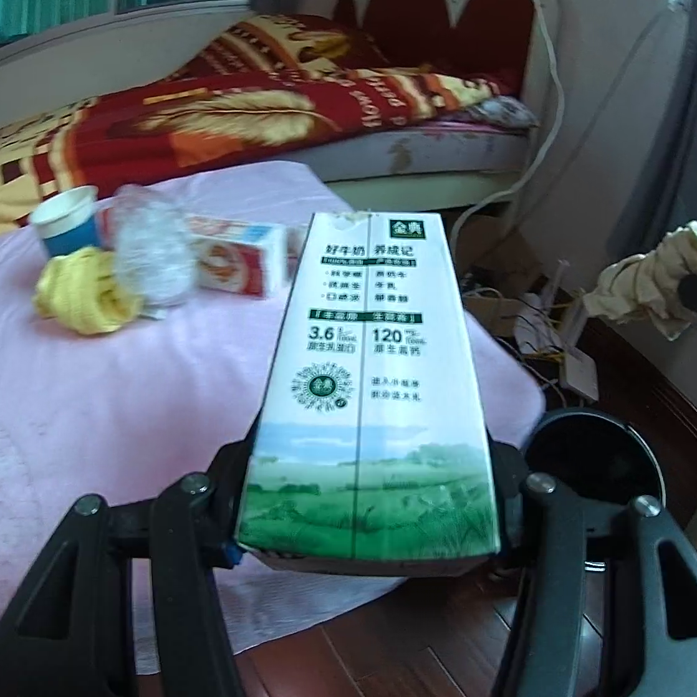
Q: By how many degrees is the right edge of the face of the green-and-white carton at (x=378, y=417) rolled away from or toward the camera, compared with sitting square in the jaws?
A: 1° toward
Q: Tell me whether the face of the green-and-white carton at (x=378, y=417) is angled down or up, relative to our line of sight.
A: Up
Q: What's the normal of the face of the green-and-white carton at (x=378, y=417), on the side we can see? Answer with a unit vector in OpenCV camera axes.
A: (-0.03, -0.65, -0.76)
